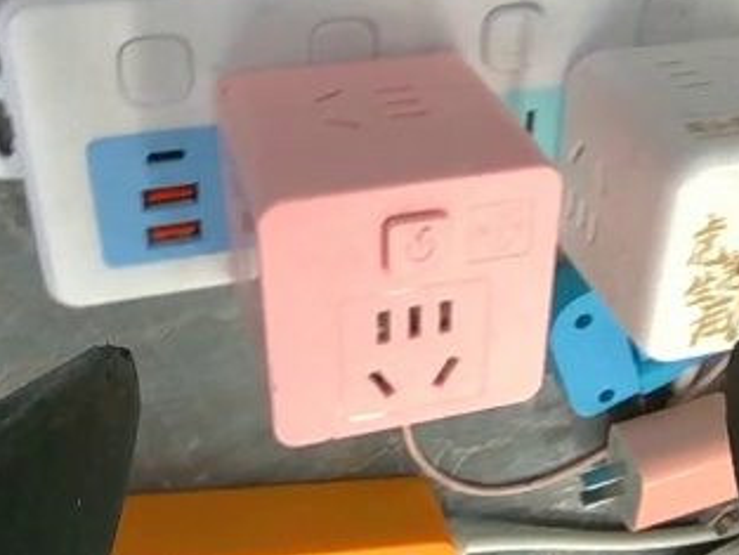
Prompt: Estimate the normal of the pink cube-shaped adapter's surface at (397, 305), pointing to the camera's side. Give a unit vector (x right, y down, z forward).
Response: (0.27, 0.53, -0.81)

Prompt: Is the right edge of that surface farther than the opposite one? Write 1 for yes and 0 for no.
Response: 1

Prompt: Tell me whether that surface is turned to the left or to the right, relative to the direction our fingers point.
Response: To the right.

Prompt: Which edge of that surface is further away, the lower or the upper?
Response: The lower edge.

